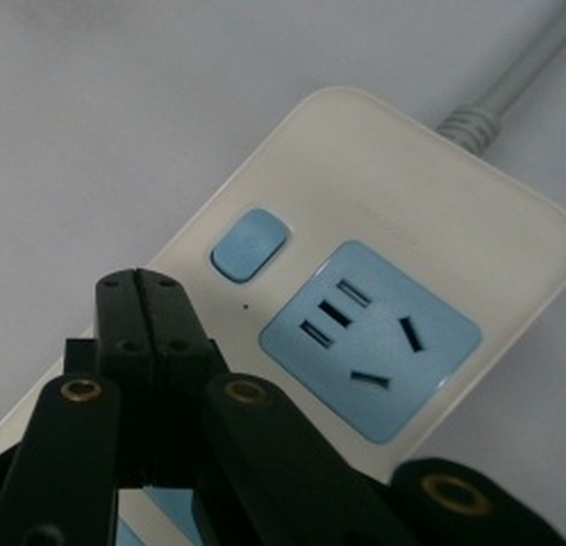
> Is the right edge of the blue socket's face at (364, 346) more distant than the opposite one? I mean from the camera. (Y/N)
Y
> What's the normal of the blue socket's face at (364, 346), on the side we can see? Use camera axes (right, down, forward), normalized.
[0.14, -0.24, -0.96]
